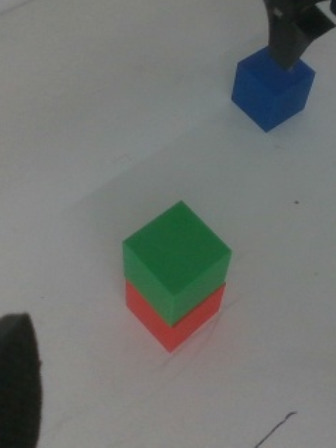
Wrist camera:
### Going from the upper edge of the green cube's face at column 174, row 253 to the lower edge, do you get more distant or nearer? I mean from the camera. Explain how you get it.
Normal (right, down, forward): x=0.03, y=-0.41, z=-0.91
Result: nearer

